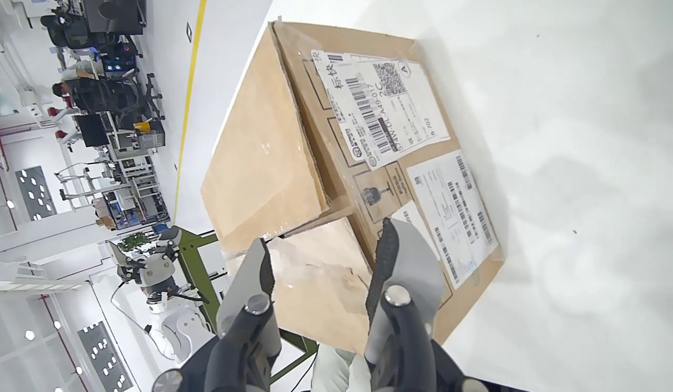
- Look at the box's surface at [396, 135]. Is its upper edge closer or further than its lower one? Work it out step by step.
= Normal (right, down, forward): (0.55, -0.29, -0.78)
Result: further
